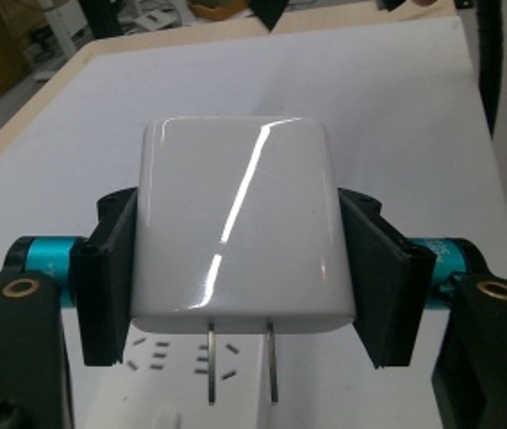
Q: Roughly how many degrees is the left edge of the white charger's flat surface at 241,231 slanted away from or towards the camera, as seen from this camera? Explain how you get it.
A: Normal (right, down, forward): (0.08, -0.39, -0.92)
Result: towards by 3 degrees
